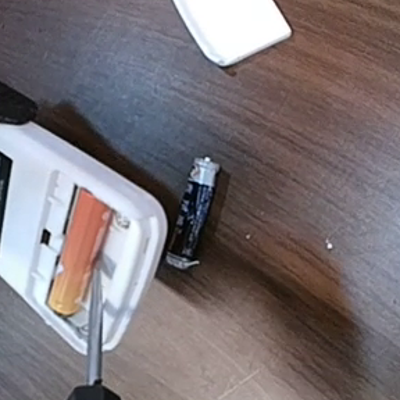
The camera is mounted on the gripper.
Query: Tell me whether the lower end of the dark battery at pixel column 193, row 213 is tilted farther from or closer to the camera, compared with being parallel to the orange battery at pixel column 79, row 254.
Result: closer
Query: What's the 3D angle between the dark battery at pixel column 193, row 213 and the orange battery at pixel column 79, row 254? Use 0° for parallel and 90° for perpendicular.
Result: 24 degrees
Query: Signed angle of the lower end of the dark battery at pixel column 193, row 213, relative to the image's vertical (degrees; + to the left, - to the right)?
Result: 16
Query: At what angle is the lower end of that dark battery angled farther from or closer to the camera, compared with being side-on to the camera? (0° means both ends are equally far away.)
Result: 0 degrees
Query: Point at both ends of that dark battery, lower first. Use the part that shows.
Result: column 177, row 268 and column 208, row 157
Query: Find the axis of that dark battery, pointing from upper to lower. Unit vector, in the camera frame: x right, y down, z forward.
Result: (-0.27, 0.96, -0.04)
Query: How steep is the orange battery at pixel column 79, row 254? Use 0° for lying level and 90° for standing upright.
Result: 20 degrees
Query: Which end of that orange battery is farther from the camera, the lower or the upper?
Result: lower
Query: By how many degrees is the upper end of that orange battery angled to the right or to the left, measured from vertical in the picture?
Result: 17 degrees right
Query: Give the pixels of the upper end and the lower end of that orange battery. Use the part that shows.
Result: column 98, row 193 and column 61, row 315
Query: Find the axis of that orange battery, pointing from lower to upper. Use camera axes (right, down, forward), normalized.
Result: (0.37, -0.86, -0.36)
